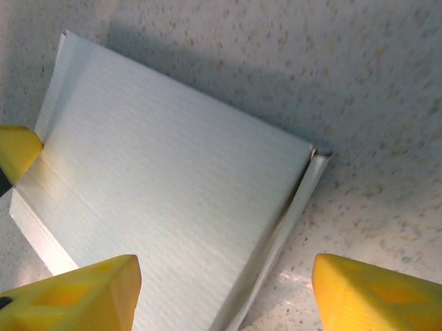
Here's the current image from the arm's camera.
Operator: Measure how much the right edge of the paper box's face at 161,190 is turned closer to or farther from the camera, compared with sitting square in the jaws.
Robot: 24° closer to the camera
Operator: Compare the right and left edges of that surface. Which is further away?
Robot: the left edge
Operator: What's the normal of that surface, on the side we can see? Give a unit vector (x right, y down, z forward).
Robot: x=-0.42, y=-0.02, z=-0.91
